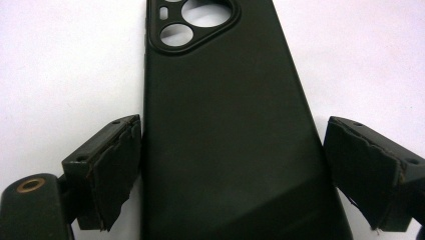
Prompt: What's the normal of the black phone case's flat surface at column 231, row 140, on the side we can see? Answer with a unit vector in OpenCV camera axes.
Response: [-0.04, -0.41, -0.91]

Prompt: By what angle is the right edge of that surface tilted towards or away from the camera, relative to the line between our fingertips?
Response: Towards by 2°

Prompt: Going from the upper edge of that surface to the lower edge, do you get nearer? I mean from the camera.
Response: Yes

